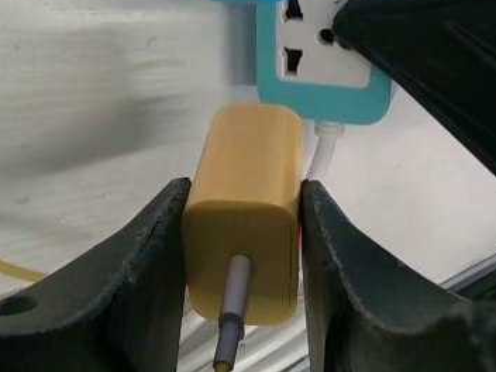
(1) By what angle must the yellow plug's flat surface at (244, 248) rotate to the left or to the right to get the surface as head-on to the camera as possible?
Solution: turn it 7° right
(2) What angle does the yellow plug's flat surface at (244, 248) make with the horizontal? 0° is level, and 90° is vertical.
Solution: 41°
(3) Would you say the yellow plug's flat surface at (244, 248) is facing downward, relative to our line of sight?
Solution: yes
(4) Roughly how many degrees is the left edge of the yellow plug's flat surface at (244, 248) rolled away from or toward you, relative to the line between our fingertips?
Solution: 3° away
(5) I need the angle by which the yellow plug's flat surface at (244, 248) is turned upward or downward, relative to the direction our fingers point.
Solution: 29° up
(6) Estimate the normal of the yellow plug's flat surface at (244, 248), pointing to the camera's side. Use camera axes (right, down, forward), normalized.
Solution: x=-0.09, y=0.47, z=-0.88
